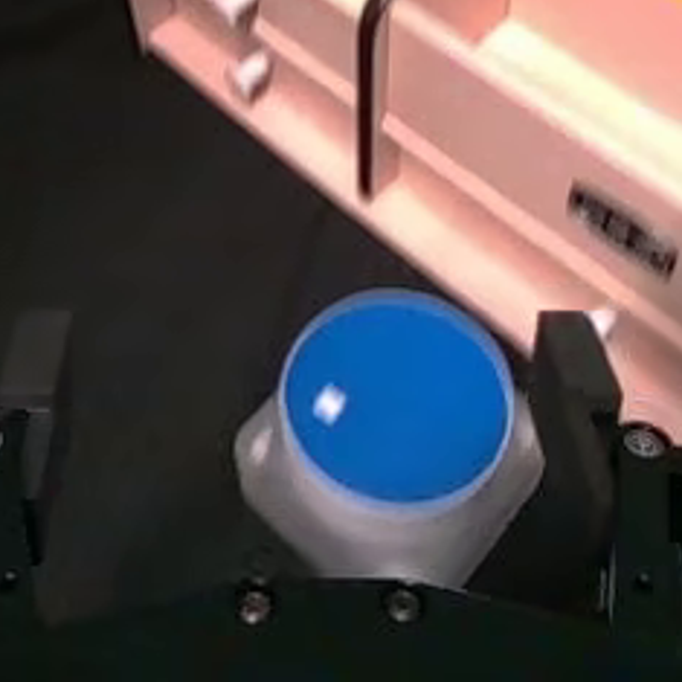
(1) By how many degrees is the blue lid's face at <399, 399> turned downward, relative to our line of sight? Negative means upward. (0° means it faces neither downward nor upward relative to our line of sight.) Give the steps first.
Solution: Normal (right, down, forward): [-0.02, -0.50, -0.87]
Result: -27
